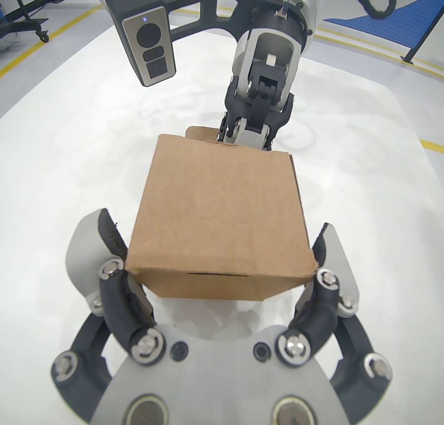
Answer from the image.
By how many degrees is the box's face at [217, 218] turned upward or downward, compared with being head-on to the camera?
26° up

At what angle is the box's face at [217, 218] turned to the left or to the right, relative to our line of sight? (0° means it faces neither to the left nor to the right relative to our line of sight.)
5° right

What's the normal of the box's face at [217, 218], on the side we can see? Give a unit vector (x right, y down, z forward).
[0.10, -0.47, -0.88]

